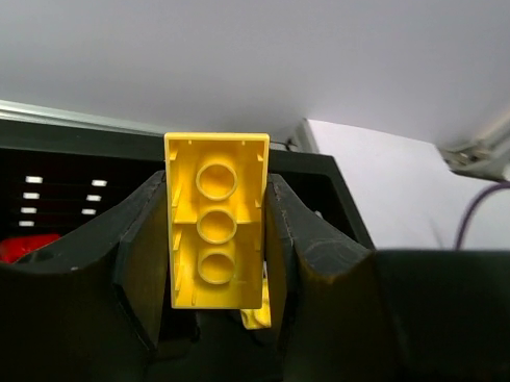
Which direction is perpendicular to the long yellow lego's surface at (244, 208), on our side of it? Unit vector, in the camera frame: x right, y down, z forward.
x=0.13, y=0.27, z=-0.96
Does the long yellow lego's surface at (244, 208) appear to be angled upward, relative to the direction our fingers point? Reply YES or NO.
YES
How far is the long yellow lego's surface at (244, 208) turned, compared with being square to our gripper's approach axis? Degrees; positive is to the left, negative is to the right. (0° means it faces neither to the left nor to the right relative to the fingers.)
-7
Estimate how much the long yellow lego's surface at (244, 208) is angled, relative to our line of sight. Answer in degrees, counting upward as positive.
-18
